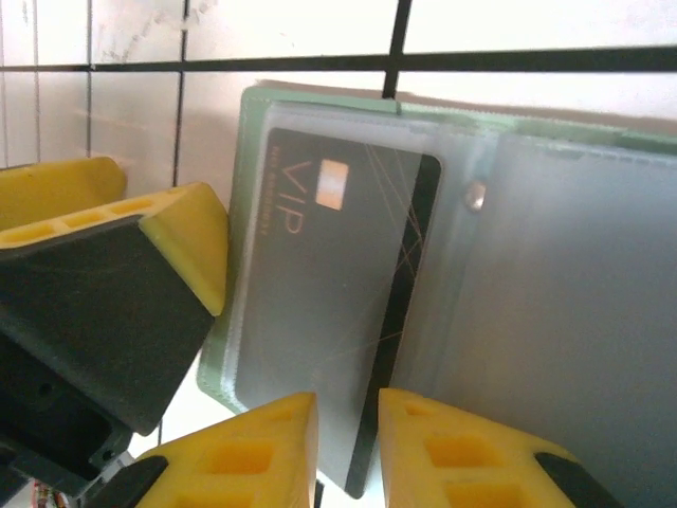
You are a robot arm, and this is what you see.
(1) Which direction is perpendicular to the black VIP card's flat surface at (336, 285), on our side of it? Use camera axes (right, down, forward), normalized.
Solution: [-0.64, 0.07, -0.76]
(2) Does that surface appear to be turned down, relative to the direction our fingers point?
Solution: no
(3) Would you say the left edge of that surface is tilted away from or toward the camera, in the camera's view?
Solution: away
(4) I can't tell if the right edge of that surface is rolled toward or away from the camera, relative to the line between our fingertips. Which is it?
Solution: toward
